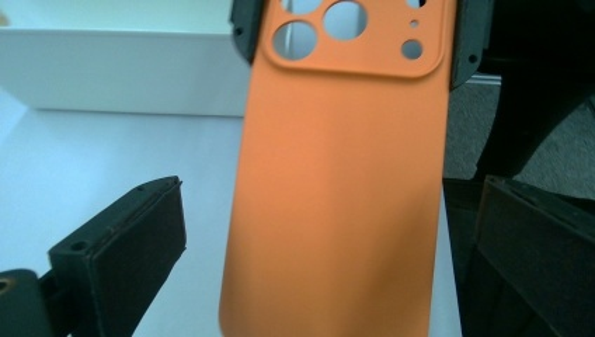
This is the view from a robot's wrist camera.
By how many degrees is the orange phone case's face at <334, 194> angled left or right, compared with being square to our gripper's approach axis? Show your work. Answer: Normal (right, down, forward): x=-0.06, y=-0.09, z=-0.99
Fingers: x=0.00, y=-0.30, z=0.95
Result: left by 4°
